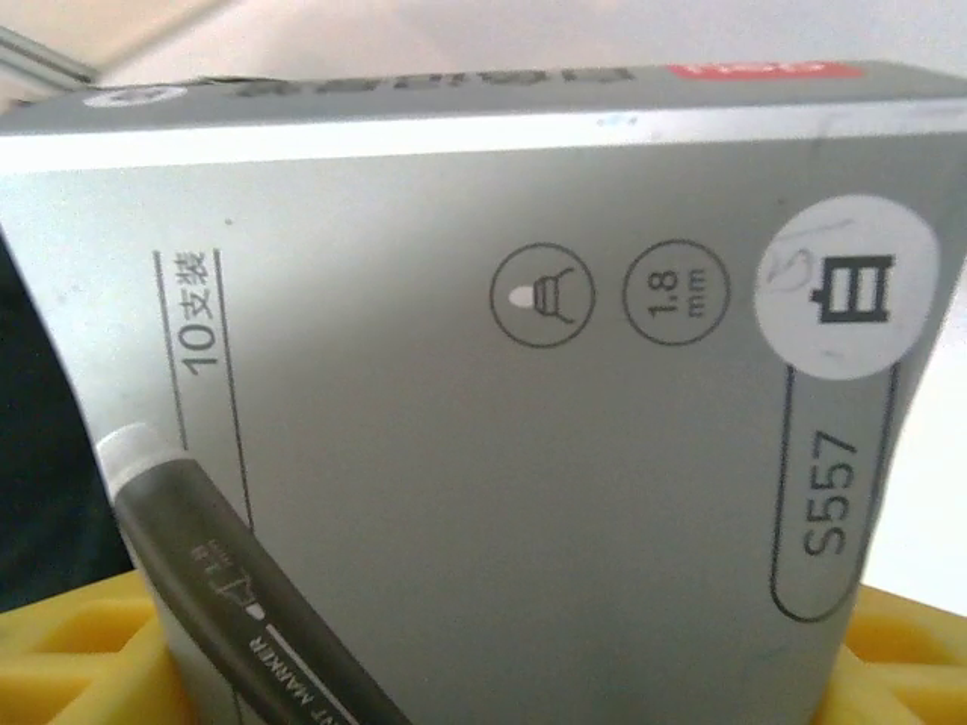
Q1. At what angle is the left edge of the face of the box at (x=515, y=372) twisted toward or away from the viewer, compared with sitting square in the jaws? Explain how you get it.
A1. Normal (right, down, forward): (-0.03, 0.28, -0.96)
Line between the fingertips: (1.00, 0.01, 0.00)
Result: Away from the viewer by 1 degree

